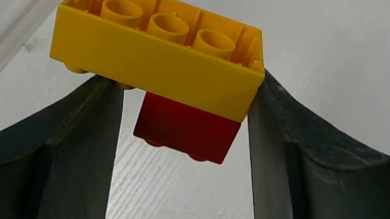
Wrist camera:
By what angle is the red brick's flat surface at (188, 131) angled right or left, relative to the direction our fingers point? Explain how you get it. Normal (right, down, forward): (-0.12, 0.56, -0.82)
Fingers: (0.01, -0.88, 0.48)
Result: 7° left.
